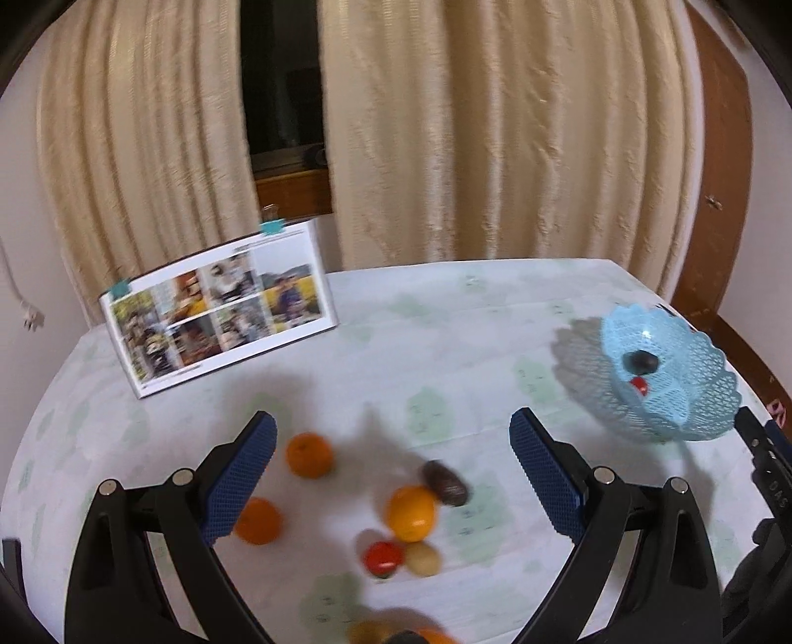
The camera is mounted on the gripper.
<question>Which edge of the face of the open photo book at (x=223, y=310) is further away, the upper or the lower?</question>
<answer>the lower edge</answer>
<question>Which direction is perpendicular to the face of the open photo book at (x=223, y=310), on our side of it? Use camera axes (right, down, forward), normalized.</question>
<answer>x=0.46, y=0.21, z=-0.86</answer>
